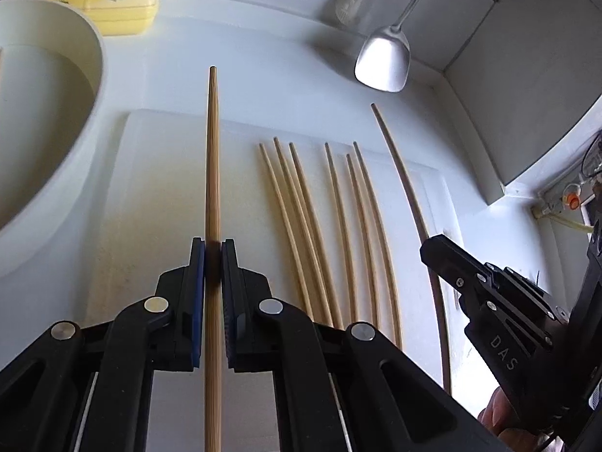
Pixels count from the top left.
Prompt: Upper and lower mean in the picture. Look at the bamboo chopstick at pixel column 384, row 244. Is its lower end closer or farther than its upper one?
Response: Closer

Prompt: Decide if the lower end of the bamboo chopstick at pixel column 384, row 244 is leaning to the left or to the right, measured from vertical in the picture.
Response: Right

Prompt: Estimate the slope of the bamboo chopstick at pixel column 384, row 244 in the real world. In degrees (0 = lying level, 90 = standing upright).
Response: 0°

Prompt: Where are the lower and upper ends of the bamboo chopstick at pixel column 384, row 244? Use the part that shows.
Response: column 399, row 349 and column 354, row 140

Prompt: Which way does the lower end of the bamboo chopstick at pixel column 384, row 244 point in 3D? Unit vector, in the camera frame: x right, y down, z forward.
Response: (0.16, 0.94, -0.31)

